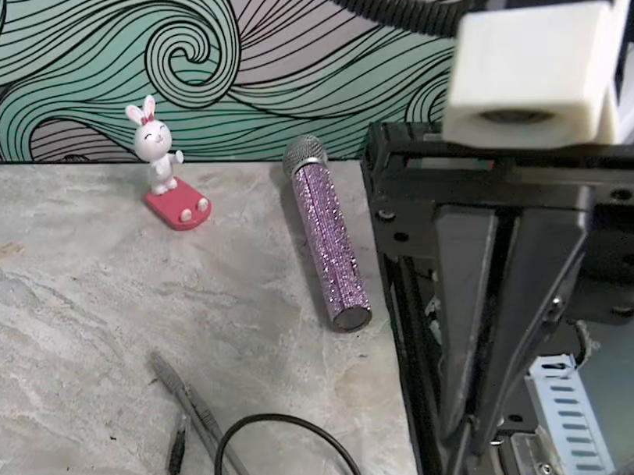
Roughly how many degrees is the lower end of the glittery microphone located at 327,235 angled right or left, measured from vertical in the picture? right by 16 degrees
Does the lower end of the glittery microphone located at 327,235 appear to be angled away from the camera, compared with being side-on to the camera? no
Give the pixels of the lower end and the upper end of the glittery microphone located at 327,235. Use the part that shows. 353,329 and 300,136
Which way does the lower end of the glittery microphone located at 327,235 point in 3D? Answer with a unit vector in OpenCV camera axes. (0.21, 0.71, -0.67)
